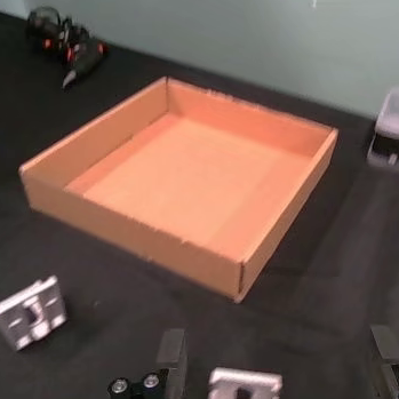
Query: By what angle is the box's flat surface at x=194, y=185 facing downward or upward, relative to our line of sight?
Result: Up by 52 deg
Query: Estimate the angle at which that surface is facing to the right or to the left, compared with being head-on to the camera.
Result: Right by 2 deg
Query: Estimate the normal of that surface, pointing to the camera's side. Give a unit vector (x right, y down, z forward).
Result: x=0.02, y=-0.77, z=-0.64
